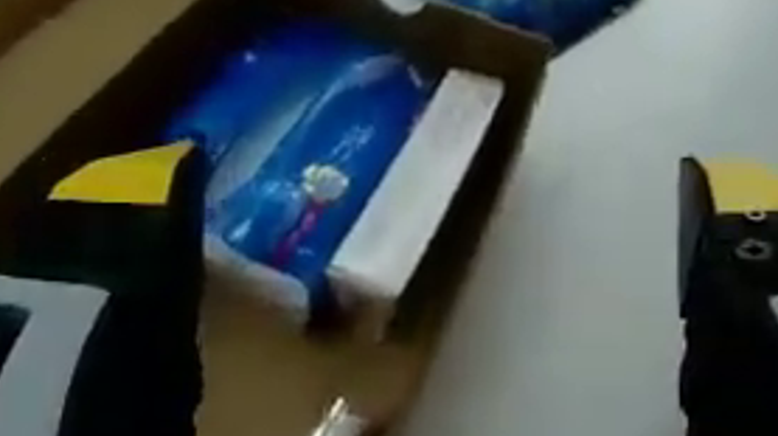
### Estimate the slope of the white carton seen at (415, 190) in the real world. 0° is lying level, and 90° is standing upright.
0°

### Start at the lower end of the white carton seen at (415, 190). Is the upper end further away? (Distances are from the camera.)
Yes

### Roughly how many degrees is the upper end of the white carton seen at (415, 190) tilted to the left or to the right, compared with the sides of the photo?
30° right

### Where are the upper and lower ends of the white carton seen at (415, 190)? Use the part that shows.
(480, 71) and (346, 307)

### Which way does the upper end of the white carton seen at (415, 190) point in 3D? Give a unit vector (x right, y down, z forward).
(0.44, -0.78, 0.45)

